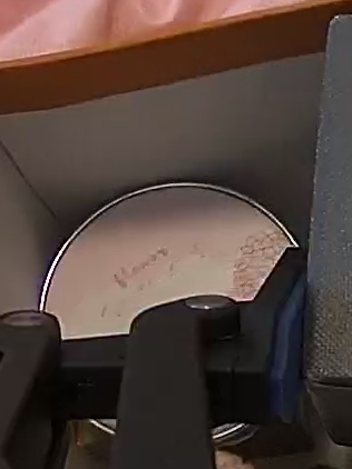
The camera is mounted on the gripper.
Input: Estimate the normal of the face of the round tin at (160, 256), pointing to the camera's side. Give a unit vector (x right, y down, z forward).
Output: (-0.24, -0.43, -0.87)
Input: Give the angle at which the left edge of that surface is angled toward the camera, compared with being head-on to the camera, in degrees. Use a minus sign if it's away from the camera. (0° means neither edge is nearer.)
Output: -16
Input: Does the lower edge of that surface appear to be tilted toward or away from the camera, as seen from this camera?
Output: Toward the camera.
